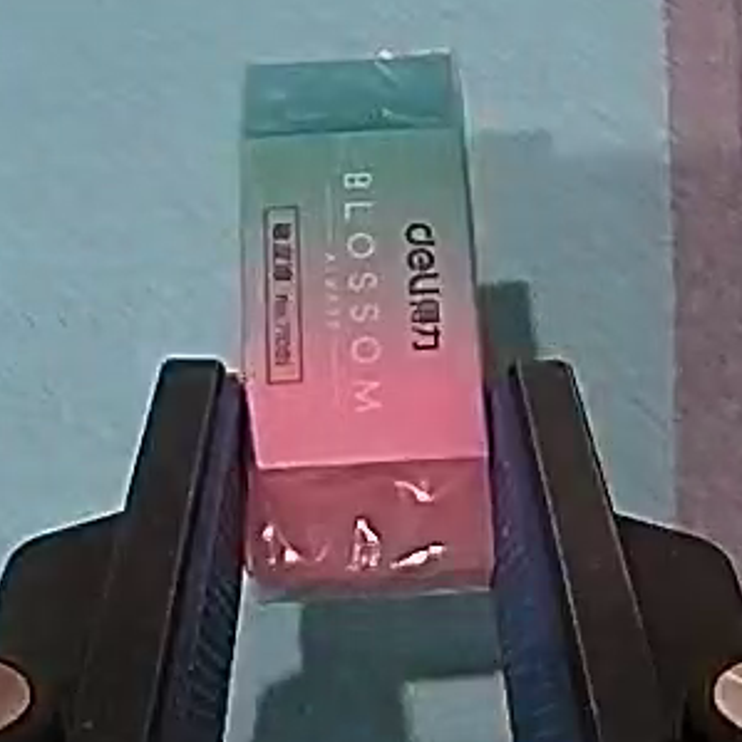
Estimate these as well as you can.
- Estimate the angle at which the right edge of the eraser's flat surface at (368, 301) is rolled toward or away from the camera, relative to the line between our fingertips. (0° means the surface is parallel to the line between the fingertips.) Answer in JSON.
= {"direction": "toward", "degrees": 4}
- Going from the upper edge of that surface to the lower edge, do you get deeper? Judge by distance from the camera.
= no
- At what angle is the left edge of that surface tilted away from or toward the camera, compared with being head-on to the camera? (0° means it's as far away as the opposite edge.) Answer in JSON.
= {"direction": "away", "degrees": 4}
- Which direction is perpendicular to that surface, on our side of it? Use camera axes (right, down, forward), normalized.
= (-0.07, -0.34, -0.94)
